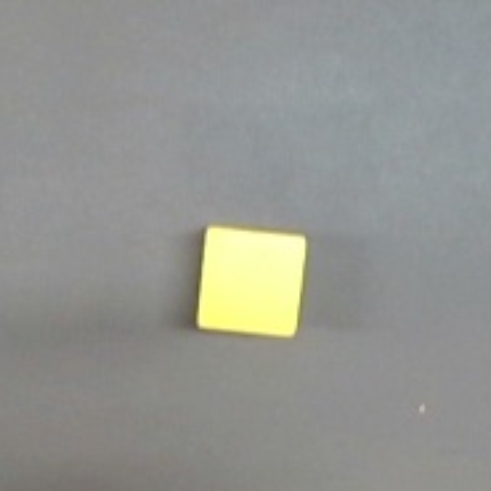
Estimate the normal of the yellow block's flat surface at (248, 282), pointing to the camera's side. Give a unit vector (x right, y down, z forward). [-0.04, 0.01, -1.00]
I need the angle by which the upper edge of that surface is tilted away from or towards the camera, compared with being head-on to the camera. Towards by 2°.
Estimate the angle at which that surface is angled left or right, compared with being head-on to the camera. Left by 2°.
